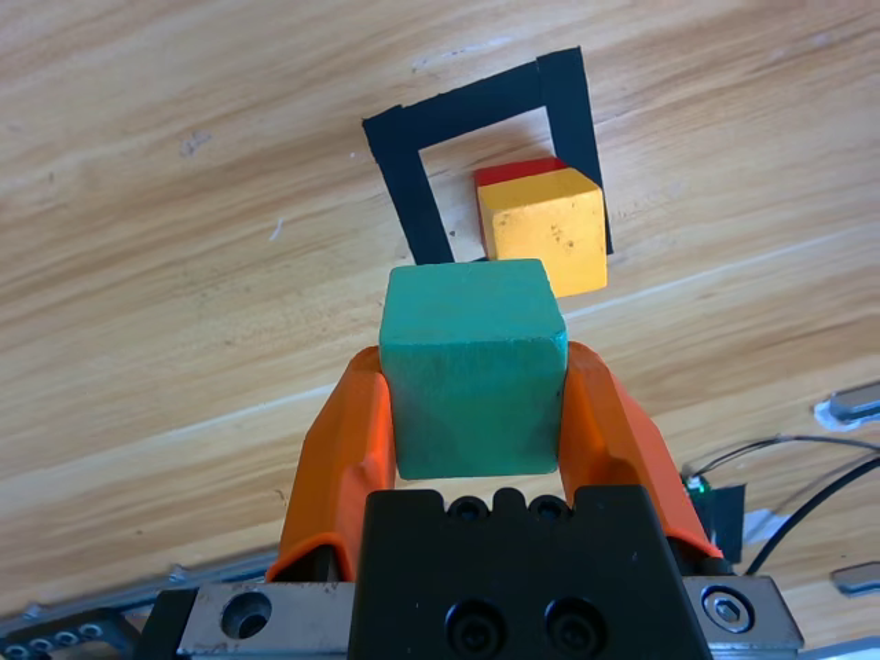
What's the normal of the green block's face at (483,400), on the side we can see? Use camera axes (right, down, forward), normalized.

[-0.02, 0.49, -0.87]

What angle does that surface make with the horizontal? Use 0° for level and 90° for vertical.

4°

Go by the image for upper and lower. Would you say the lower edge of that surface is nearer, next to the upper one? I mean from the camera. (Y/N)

N

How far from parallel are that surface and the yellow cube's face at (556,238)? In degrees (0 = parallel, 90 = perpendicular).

4°

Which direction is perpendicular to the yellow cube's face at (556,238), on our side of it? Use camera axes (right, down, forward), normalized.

[0.05, 0.48, -0.88]

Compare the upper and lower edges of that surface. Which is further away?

the lower edge

